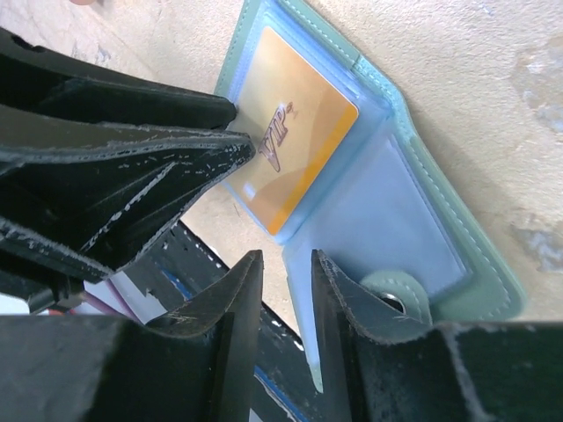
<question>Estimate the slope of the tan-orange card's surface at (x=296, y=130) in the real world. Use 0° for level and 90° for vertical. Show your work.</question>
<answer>Normal (right, down, forward): x=-0.62, y=0.32, z=-0.72
Up: x=-0.63, y=0.34, z=-0.70
Result: 2°.</answer>
